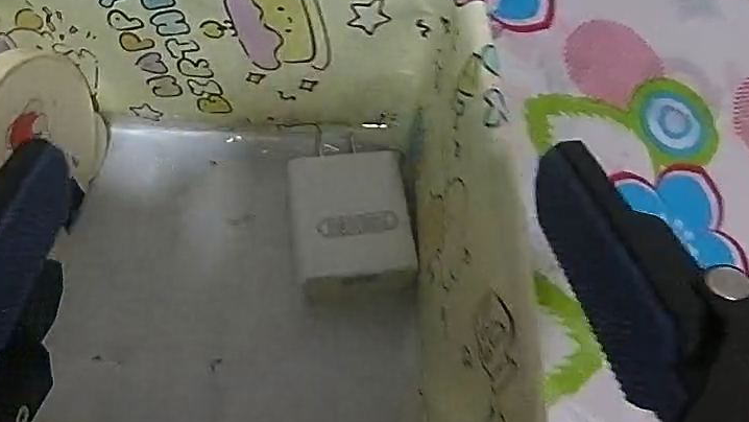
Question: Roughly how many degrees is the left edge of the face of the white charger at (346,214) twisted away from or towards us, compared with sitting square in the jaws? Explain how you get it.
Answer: Normal (right, down, forward): (0.12, -0.39, -0.91)
Line between the fingertips: (0.99, -0.02, 0.12)
Result: towards by 1°

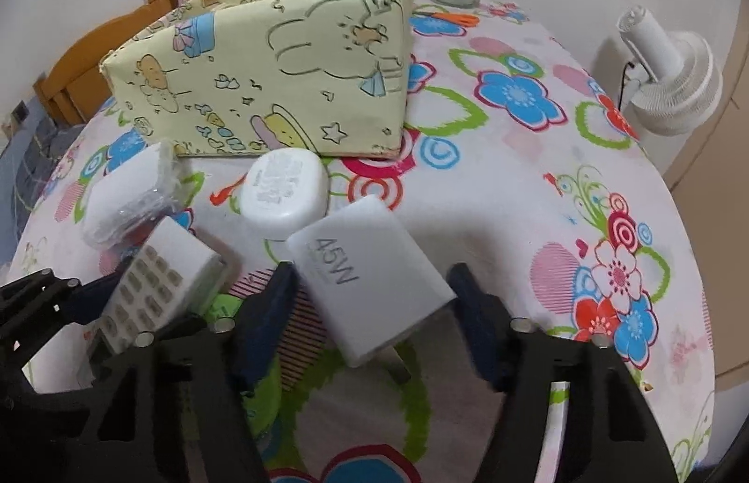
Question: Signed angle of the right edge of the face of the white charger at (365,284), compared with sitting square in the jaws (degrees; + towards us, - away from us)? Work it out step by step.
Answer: Normal (right, down, forward): (-0.06, -0.45, -0.89)
Line between the fingertips: (1.00, 0.00, 0.01)
Result: 4

